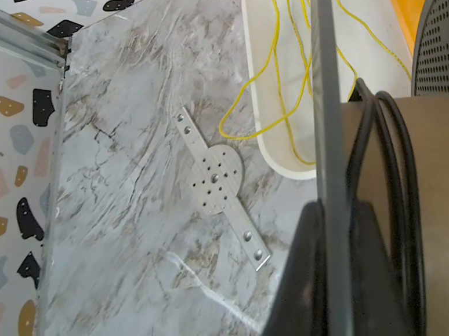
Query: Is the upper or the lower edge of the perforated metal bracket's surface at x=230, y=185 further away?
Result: Upper
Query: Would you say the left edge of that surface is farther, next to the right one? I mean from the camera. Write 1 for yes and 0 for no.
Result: 1
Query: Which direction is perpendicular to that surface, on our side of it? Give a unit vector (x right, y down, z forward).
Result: x=-0.53, y=-0.17, z=-0.83
